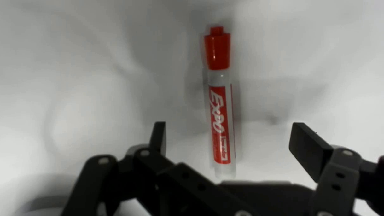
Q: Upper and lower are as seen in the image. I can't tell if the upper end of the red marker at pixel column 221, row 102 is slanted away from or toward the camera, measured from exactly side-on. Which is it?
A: toward
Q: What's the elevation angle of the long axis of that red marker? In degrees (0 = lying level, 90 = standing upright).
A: 3 degrees
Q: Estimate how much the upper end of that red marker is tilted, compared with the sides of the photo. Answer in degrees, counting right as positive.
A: -4
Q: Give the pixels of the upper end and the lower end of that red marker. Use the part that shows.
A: column 216, row 26 and column 226, row 178
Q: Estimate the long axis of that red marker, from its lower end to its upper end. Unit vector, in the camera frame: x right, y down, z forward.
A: x=-0.10, y=-0.94, z=-0.33
